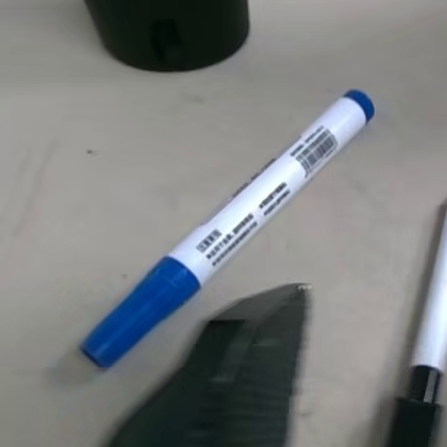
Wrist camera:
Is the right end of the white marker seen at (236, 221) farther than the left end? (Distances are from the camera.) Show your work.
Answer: Ends: right (369, 99); left (90, 358)
Axis, left to right (right, down, forward): (0.66, -0.63, 0.40)
Result: yes
